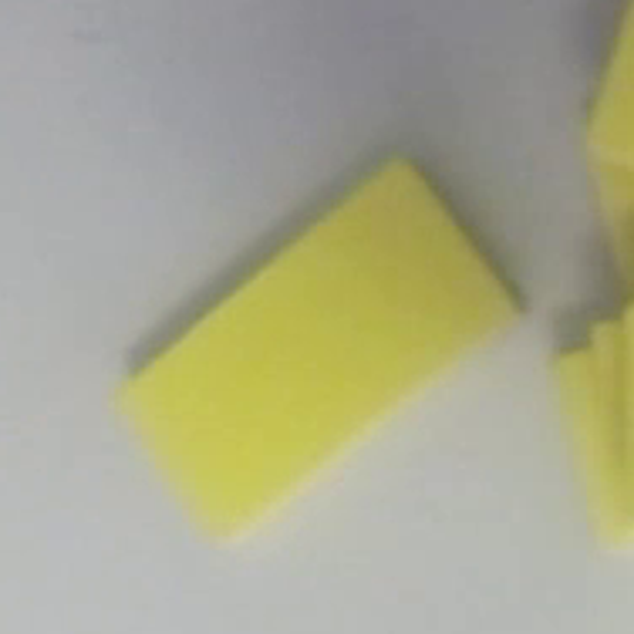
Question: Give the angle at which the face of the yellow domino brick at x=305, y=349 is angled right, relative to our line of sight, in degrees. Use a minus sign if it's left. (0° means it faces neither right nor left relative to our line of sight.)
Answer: -18

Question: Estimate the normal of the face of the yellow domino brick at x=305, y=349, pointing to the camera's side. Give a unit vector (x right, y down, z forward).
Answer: (-0.30, -0.05, -0.95)

